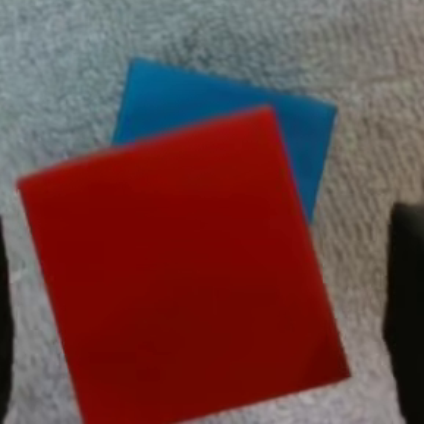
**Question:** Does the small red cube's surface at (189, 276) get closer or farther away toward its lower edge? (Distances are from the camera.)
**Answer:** Farther away.

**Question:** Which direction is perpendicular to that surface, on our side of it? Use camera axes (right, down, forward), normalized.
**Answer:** (0.01, 0.11, -0.99)

